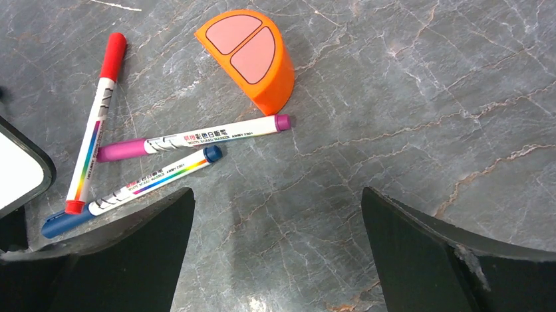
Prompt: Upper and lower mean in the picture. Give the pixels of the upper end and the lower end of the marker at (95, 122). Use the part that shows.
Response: (120, 33) and (71, 213)

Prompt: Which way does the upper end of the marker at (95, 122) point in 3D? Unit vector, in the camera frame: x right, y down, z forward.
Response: [0.01, -0.93, 0.38]

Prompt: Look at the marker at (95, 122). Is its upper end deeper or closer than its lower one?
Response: deeper

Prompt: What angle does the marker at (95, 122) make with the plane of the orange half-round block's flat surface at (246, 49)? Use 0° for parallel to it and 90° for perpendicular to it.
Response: 8 deg

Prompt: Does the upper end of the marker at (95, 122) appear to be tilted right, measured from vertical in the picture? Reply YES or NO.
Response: YES

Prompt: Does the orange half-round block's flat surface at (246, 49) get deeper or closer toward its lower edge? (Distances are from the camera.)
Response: closer

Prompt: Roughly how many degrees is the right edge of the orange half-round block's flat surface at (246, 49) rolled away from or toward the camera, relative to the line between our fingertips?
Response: toward the camera by 14 deg

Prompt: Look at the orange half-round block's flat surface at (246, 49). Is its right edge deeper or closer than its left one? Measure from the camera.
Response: closer

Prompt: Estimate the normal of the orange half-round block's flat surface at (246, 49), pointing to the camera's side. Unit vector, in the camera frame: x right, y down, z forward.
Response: [-0.26, -0.24, -0.93]

